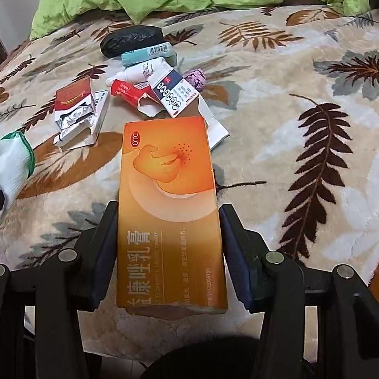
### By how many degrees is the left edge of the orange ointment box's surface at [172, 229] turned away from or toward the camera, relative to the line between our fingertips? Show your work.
Normal (right, down, forward): [0.03, -0.43, -0.90]
Line between the fingertips: [1.00, -0.01, 0.09]
Result: 3 degrees away

